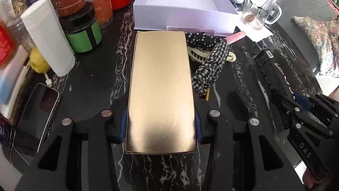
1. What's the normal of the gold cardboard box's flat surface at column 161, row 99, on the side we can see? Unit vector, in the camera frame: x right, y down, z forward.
[0.04, -0.29, -0.96]
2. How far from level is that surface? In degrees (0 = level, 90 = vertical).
10°
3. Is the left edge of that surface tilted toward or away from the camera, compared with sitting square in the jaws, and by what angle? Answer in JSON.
{"direction": "away", "degrees": 2}
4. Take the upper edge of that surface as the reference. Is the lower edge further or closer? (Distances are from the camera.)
Closer
